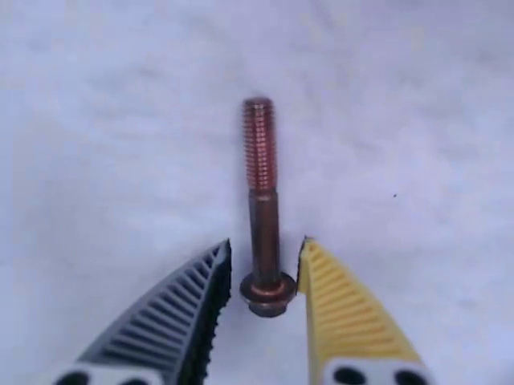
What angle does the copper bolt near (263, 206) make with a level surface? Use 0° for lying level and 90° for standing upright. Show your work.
Ends: upper (257, 98); lower (269, 317)
Axis, lower to upper (right, down, forward): x=-0.06, y=-0.96, z=-0.28
Up: x=0.00, y=0.39, z=-0.92
Result: 7°
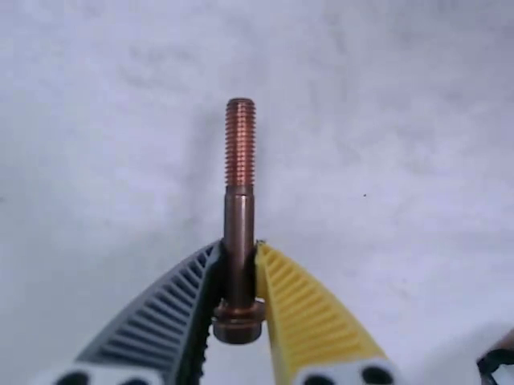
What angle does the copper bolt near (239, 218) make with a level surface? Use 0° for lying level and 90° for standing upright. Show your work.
Ends: upper (239, 98); lower (238, 343)
Axis, lower to upper (right, down, forward): x=0.01, y=-1.00, z=-0.06
Up: x=0.04, y=0.41, z=-0.91
Result: 20°
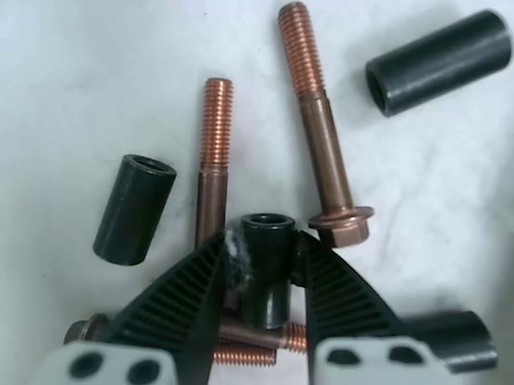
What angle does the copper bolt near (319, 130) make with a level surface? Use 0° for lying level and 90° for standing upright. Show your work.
Ends: upper (290, 3); lower (345, 246)
Axis, lower to upper (right, down, forward): x=-0.23, y=-0.97, z=-0.06
Up: x=-0.09, y=0.19, z=-0.98
Result: 6°
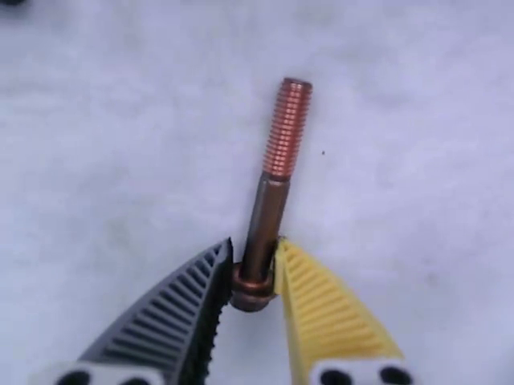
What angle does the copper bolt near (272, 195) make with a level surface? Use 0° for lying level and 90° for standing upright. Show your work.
Ends: lower (245, 311); upper (299, 79)
Axis, upper to lower (right, down, forward): x=-0.20, y=0.94, z=0.27
Up: x=-0.11, y=0.37, z=-0.92
Result: 7°
